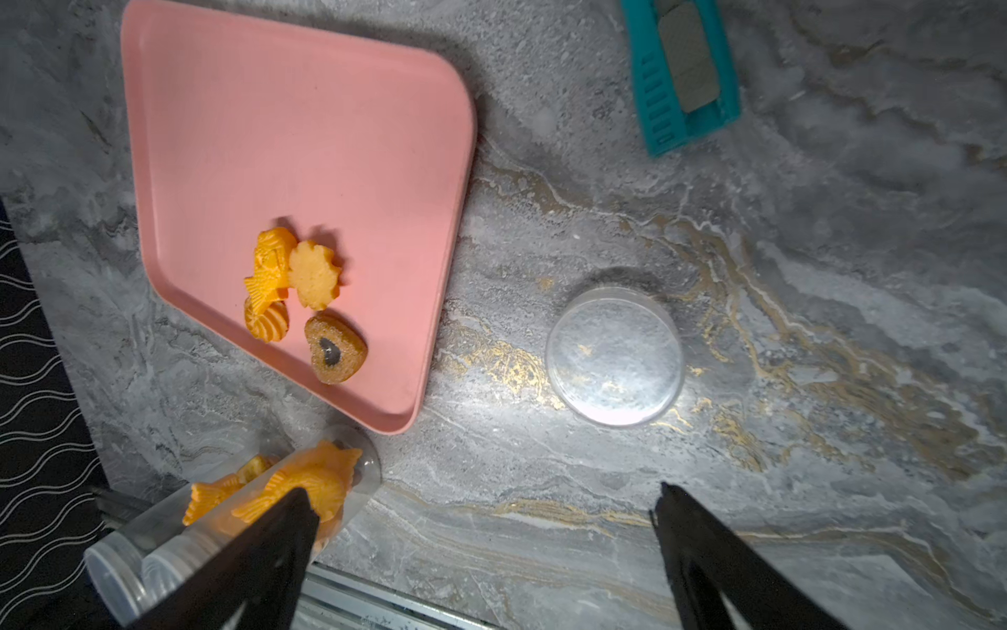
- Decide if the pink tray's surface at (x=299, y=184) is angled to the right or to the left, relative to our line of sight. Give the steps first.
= Normal (right, down, forward): [-0.36, 0.25, -0.90]
Result: to the left
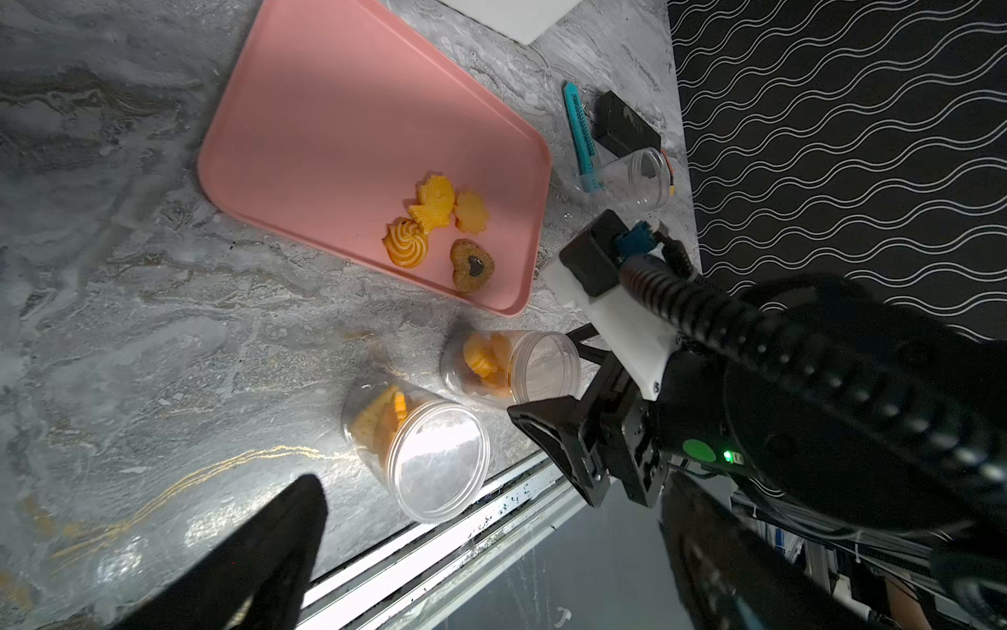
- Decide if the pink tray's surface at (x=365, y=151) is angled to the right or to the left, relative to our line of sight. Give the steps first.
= Normal (right, down, forward): [0.62, -0.04, -0.78]
Result: to the right
